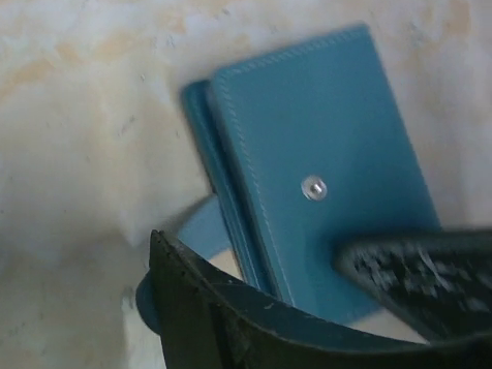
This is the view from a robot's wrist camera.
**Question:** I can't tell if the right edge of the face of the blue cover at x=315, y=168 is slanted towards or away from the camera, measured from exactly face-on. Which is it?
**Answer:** away

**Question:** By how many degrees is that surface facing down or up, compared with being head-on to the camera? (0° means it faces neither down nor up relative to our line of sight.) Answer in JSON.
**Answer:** {"direction": "up", "degrees": 4}

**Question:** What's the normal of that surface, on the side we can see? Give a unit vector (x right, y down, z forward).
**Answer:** (0.52, -0.02, -0.85)

